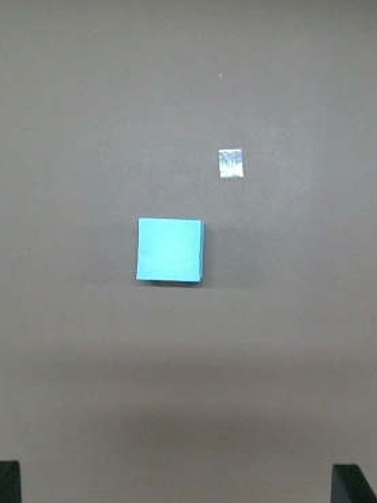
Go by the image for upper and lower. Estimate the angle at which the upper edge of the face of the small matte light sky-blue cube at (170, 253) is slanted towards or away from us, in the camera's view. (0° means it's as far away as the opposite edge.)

0°.

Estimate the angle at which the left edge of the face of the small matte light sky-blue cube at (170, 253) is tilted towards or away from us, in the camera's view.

Away by 6°.

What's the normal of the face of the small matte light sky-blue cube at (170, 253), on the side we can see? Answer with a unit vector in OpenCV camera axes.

x=-0.07, y=0.00, z=-1.00

